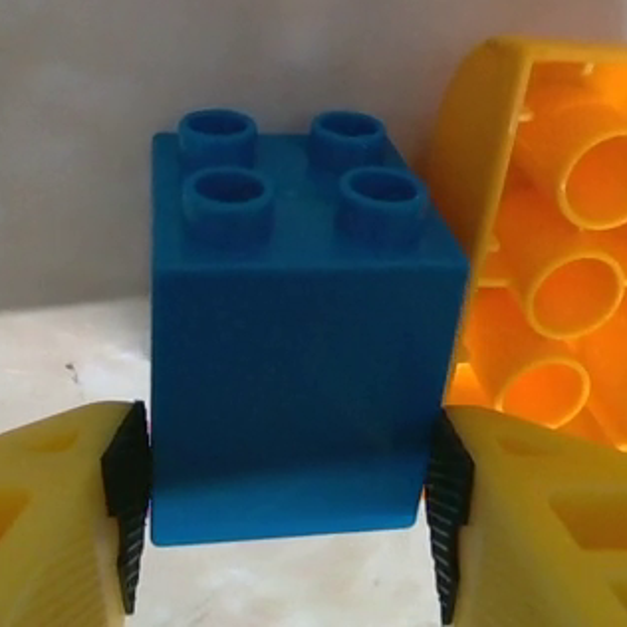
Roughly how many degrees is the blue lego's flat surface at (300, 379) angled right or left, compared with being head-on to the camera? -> Right by 11°
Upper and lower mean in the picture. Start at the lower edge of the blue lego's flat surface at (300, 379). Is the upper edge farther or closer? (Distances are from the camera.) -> Closer
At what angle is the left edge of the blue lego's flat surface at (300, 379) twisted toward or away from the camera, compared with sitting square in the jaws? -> Toward by 7°
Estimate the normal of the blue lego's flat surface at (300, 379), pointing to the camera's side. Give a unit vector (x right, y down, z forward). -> [0.15, 0.60, -0.79]
